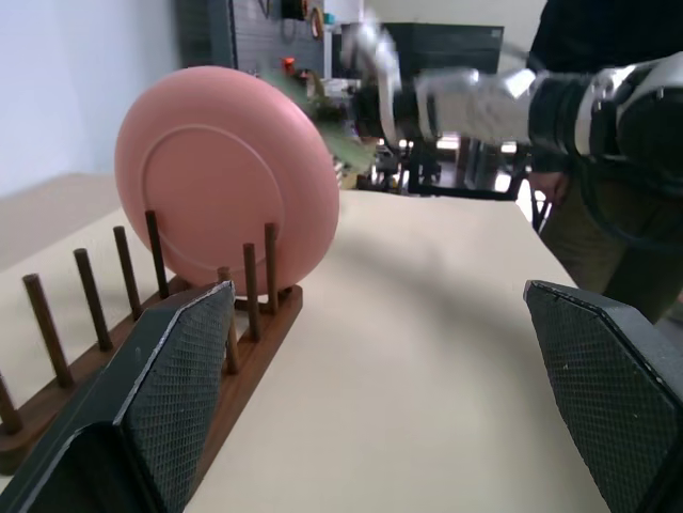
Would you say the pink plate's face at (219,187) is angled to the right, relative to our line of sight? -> no
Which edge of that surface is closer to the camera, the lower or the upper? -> the upper edge
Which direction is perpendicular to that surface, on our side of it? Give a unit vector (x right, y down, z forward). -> x=-0.21, y=0.44, z=-0.87
